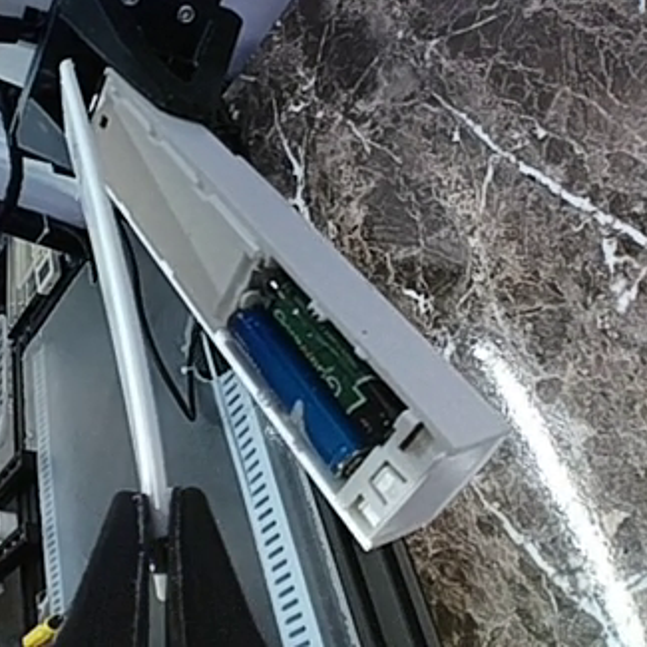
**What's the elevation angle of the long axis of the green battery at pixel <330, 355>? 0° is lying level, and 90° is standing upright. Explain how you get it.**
Ends: lower <394, 431>; upper <267, 279>
Axis, upper to lower (right, down, forward): x=0.56, y=0.65, z=-0.51
Up: x=-0.70, y=-0.21, z=-0.68
Result: 11°

